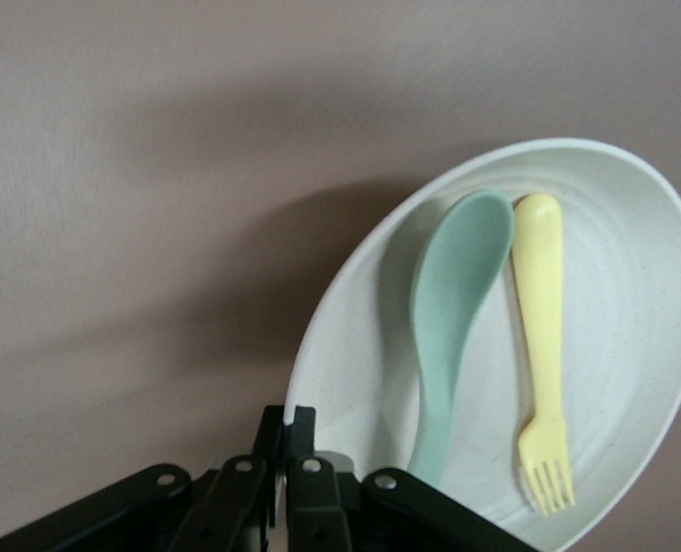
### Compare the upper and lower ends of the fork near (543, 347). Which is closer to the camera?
Upper

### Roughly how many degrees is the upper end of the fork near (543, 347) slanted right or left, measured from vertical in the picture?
Left by 2°

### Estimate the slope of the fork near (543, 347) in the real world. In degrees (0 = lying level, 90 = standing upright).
1°

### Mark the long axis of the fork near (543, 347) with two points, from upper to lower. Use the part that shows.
(537, 193) and (550, 515)

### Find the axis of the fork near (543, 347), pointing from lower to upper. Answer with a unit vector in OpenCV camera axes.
x=-0.18, y=-0.94, z=-0.30

